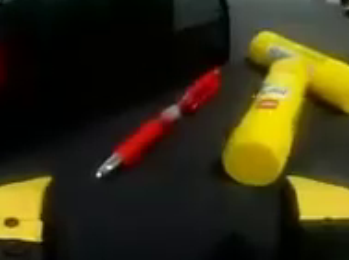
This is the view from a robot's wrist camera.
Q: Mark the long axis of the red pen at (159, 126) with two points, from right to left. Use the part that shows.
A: (222, 73) and (96, 176)
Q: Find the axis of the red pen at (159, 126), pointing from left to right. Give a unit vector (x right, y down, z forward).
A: (0.49, -0.45, 0.75)
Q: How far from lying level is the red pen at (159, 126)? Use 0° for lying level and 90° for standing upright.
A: 0°
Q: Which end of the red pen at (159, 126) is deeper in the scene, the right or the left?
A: the right end
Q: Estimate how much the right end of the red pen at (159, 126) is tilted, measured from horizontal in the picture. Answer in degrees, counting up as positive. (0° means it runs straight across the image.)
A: 39
